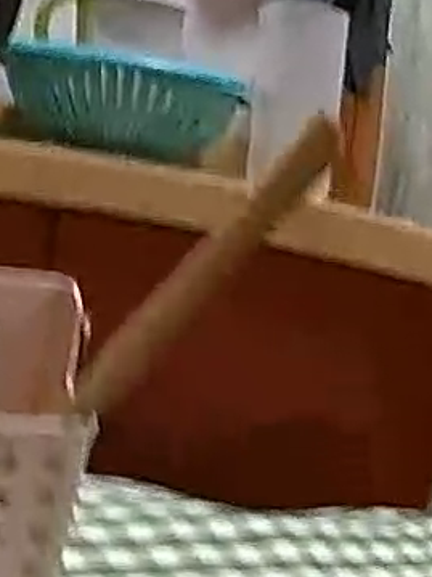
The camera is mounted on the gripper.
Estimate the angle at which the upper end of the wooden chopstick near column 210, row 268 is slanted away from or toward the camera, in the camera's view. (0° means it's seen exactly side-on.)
toward by 7 deg
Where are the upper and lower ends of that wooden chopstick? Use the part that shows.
column 338, row 128 and column 77, row 406
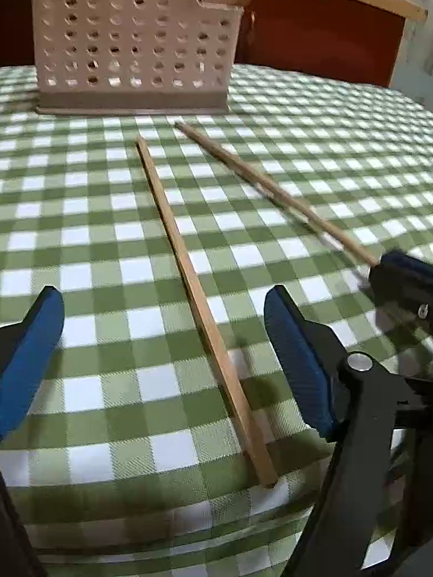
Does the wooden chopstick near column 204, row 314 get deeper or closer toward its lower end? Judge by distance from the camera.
closer
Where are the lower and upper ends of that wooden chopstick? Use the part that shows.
column 270, row 487 and column 137, row 137
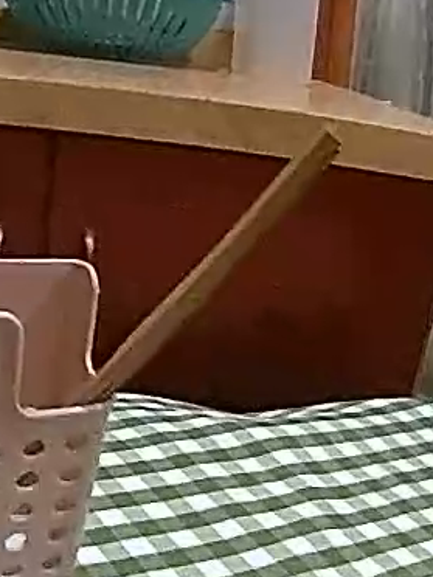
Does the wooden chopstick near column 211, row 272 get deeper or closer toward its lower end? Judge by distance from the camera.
deeper
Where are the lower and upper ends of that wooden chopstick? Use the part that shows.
column 82, row 406 and column 333, row 133
